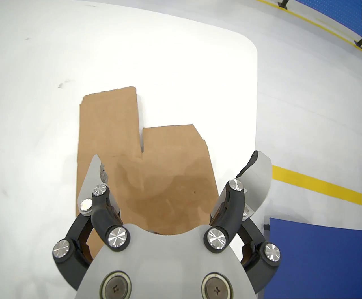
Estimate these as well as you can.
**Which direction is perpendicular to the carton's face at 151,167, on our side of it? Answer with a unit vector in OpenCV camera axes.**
x=0.12, y=-0.30, z=-0.95

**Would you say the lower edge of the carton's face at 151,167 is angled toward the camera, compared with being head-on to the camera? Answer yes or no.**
Yes

